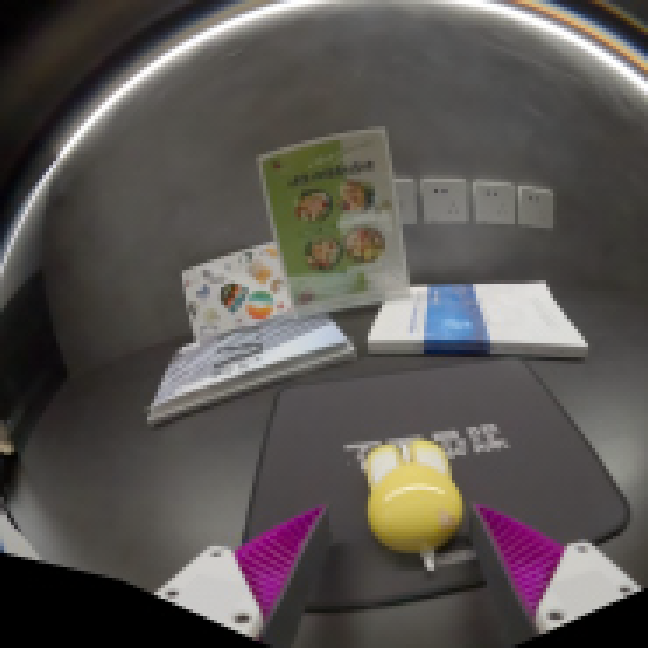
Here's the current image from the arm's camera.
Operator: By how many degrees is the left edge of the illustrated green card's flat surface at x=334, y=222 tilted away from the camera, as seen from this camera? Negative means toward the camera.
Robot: 5
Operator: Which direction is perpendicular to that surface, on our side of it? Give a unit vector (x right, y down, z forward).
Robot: x=-0.11, y=0.39, z=-0.91
